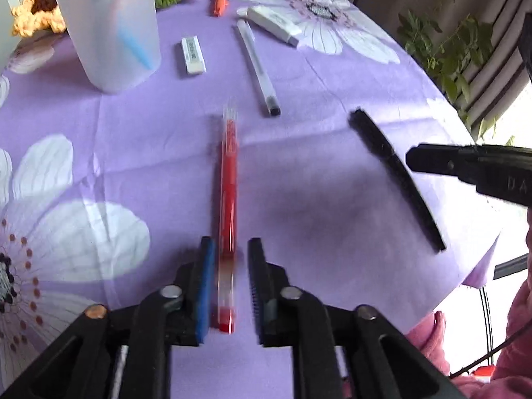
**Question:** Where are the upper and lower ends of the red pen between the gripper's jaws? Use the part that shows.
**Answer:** (231, 107) and (225, 333)

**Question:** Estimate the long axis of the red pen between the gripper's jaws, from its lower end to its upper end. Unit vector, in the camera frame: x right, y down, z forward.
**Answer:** [-0.03, -0.94, 0.34]

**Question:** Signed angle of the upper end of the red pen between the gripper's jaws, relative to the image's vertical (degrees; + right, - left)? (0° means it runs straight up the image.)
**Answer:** 2

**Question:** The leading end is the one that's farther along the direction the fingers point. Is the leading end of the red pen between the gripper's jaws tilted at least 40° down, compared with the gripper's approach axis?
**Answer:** no

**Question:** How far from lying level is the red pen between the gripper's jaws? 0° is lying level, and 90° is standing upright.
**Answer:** 2°

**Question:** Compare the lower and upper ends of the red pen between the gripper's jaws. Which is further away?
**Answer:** upper

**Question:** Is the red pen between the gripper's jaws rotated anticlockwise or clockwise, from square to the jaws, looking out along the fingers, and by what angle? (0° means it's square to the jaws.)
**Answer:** 1° clockwise

